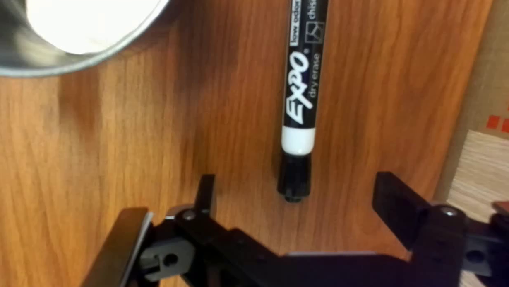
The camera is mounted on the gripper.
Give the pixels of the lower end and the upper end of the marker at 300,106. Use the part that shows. 293,202 and 308,0
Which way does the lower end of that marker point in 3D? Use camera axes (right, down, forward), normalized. x=-0.03, y=0.96, z=0.28
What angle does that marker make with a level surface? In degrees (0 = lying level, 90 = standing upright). 1°
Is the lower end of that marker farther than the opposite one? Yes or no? yes
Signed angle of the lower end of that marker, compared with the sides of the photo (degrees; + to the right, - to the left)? -4
